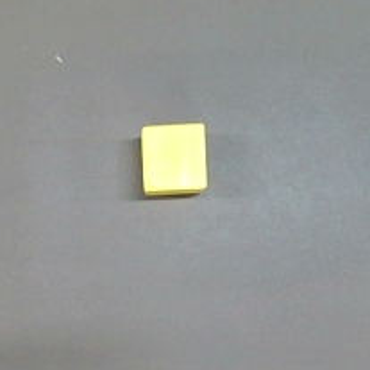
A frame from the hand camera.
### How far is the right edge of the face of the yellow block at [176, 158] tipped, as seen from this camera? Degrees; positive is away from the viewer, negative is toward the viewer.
1

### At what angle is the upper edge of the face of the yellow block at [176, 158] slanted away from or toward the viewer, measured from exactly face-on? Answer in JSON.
{"direction": "away", "degrees": 7}

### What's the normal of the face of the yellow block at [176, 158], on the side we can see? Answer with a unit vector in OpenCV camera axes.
x=0.02, y=-0.09, z=-1.00

